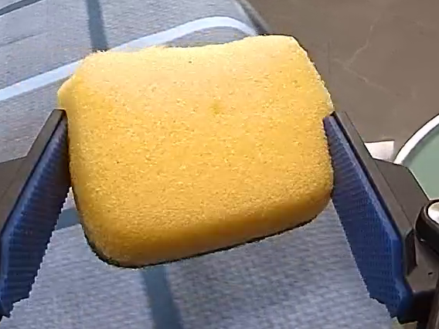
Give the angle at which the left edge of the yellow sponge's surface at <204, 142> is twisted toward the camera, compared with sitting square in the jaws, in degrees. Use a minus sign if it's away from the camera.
5
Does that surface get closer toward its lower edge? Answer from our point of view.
yes
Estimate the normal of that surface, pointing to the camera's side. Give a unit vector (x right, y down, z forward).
(0.14, -0.38, -0.91)
